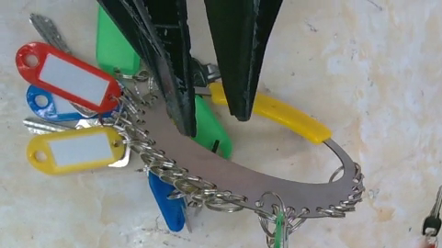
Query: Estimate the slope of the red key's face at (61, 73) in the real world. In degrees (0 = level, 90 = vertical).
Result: 3 degrees
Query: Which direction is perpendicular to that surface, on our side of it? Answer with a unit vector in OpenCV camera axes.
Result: (0.24, 0.01, -0.97)
